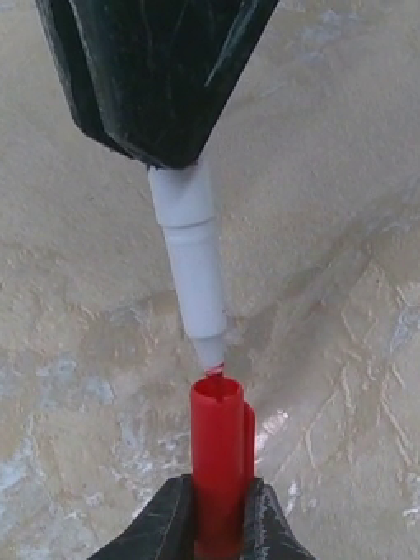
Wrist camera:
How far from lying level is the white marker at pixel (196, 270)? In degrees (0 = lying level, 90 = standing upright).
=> 56°
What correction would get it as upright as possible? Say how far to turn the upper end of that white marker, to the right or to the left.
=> turn it right by 1°
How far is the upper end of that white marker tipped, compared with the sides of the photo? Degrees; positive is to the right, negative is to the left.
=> -9
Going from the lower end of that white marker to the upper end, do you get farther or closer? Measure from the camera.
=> closer
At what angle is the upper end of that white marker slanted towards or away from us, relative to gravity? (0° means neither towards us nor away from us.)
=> away by 34°
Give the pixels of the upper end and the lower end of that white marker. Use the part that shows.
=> (178, 164) and (212, 370)
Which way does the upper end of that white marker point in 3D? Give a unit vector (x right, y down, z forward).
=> x=-0.13, y=-0.90, z=-0.41
